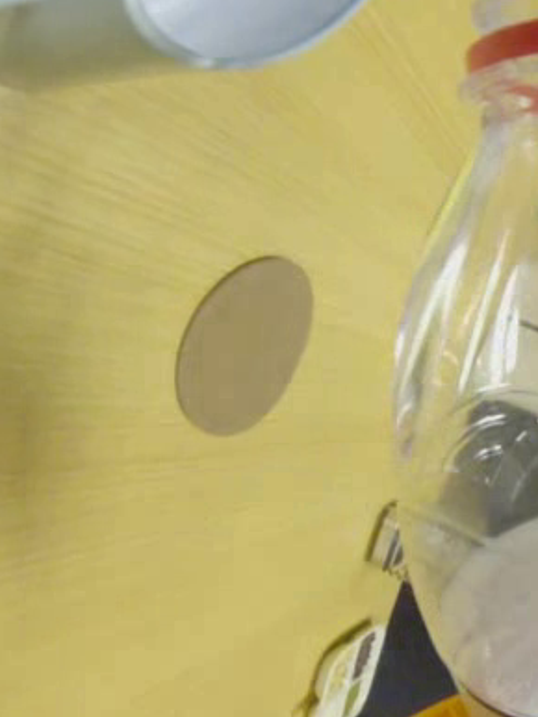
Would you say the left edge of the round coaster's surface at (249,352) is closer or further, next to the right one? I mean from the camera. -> closer
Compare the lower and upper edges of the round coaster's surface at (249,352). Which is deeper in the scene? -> the lower edge
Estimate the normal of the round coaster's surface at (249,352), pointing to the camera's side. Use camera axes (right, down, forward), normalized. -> (0.76, 0.30, -0.58)
